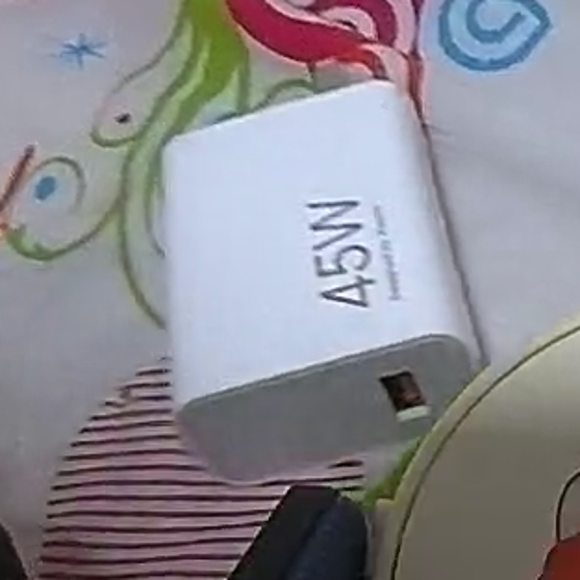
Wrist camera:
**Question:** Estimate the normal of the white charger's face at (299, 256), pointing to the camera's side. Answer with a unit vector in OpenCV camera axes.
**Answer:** (-0.31, -0.58, -0.75)

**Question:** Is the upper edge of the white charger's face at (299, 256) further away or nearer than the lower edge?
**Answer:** Further away

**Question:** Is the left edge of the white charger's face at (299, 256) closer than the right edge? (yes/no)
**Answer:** No

